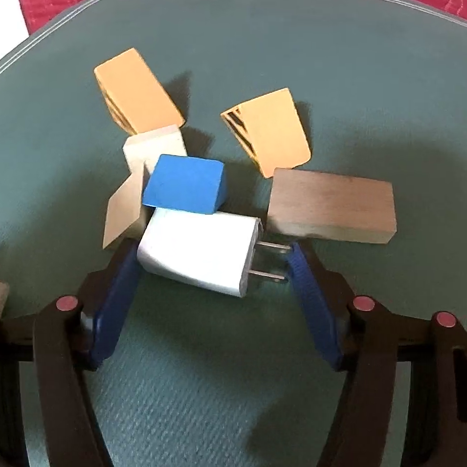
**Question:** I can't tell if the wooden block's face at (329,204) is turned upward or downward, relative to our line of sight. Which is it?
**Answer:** up

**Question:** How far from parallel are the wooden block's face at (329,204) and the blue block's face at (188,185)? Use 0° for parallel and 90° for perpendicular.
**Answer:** 4 degrees

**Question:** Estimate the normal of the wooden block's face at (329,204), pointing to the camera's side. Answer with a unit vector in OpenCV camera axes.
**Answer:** (-0.05, -0.40, -0.92)

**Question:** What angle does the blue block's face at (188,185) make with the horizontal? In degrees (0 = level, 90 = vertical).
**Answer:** 7 degrees

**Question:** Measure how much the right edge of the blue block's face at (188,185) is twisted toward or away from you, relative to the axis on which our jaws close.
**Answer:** 6 degrees toward

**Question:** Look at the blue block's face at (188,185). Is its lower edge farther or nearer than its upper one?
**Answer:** nearer

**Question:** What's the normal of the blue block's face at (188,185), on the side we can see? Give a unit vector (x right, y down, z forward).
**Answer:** (-0.05, -0.34, -0.94)

